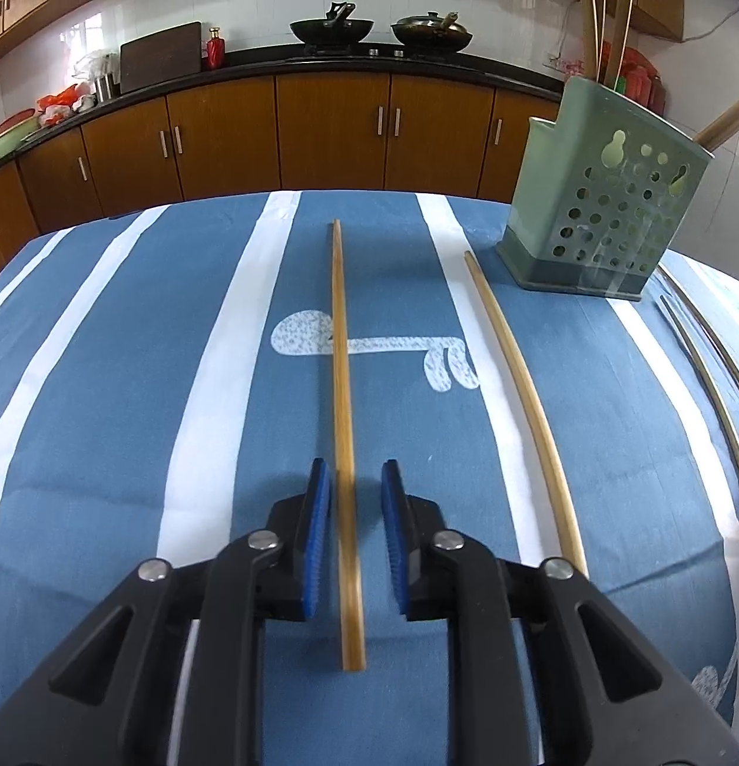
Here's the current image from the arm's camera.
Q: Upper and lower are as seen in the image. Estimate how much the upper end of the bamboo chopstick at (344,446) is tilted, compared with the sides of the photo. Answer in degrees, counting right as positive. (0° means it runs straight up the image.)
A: -2
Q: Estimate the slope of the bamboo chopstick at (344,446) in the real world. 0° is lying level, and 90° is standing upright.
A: 0°
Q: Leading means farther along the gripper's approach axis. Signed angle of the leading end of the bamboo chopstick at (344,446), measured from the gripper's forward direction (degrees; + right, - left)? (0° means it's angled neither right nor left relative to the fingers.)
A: -4
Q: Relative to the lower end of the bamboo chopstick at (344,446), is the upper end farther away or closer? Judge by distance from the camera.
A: farther away
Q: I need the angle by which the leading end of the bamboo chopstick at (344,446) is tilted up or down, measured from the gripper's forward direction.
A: 36° up
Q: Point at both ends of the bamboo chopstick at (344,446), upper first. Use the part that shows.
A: (336,220) and (355,670)
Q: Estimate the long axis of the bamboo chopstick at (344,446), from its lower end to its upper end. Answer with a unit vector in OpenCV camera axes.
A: x=-0.08, y=-0.78, z=0.62
